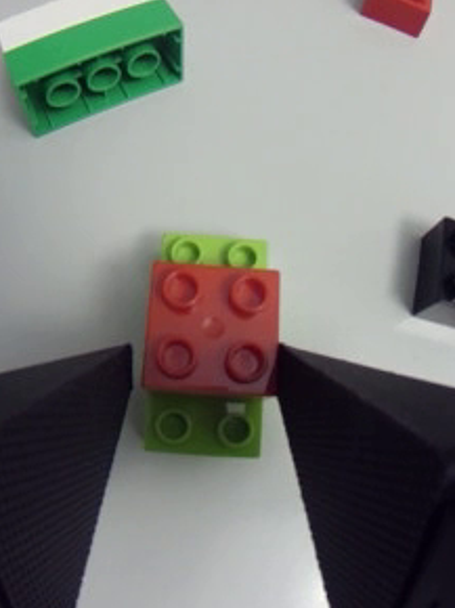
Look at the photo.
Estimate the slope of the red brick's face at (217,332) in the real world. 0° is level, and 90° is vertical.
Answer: 3 deg.
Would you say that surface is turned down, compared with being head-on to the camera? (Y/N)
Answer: N
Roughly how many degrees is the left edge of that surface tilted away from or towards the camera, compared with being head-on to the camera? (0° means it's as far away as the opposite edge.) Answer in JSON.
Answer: {"direction": "towards", "degrees": 4}
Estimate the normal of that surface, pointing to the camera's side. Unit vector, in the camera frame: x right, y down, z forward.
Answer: [0.10, -0.21, -0.97]
